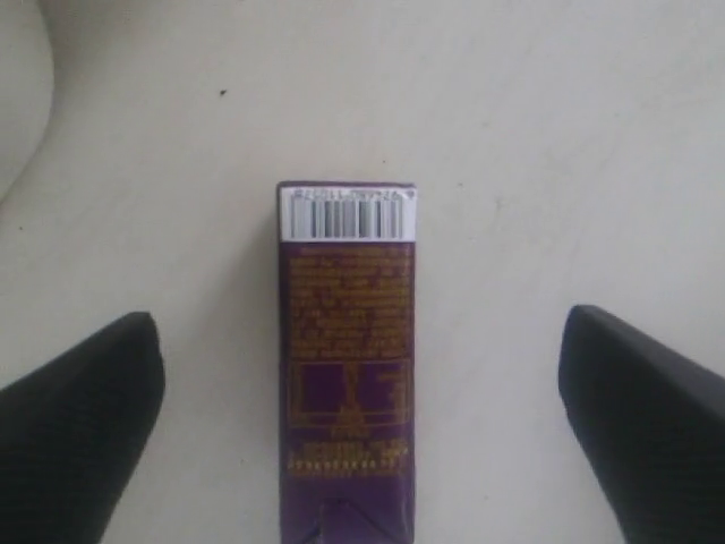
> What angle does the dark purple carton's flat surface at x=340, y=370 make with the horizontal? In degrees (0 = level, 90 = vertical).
1 degree
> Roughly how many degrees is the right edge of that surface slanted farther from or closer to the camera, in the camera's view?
2 degrees farther
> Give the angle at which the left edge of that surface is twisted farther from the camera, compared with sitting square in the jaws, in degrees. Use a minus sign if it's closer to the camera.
-4
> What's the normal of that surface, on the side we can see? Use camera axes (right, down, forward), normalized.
(0.07, 0.06, -1.00)
